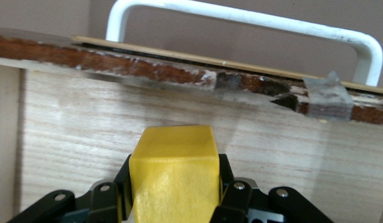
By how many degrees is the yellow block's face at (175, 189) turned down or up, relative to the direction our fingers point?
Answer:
1° down
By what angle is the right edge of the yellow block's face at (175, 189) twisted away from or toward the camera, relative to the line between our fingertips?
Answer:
2° away from the camera
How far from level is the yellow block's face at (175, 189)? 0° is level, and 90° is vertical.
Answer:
6°
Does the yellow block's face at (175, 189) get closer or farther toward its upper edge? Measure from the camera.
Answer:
closer
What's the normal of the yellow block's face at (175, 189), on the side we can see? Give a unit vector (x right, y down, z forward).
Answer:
(0.04, 0.27, -0.96)
